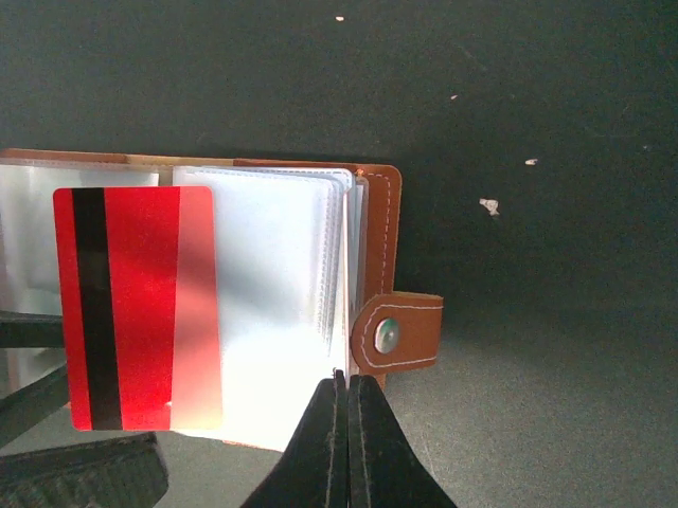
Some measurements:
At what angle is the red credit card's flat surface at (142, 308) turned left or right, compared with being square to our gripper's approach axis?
4° right
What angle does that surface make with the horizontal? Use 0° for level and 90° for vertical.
16°
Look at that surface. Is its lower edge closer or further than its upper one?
further
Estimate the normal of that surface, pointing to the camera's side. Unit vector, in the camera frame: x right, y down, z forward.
(0.06, 0.14, -0.99)
